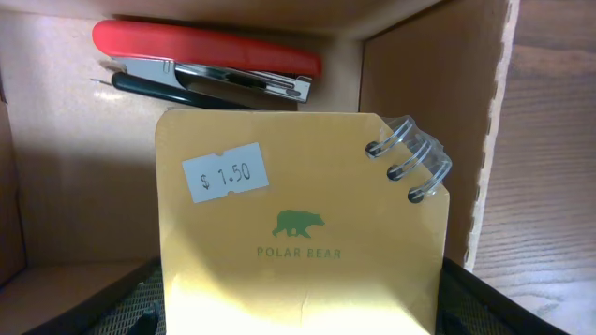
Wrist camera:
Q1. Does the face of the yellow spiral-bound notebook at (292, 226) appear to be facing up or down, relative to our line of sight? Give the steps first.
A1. Normal (right, down, forward): [0.01, 0.08, -1.00]
Result: Down

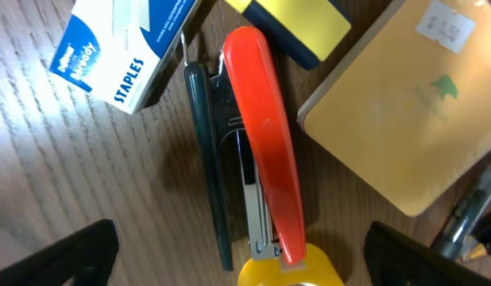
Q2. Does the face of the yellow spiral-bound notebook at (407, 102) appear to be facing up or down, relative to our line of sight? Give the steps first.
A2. Normal (right, down, forward): [0.09, 0.34, -0.94]
Result: Down

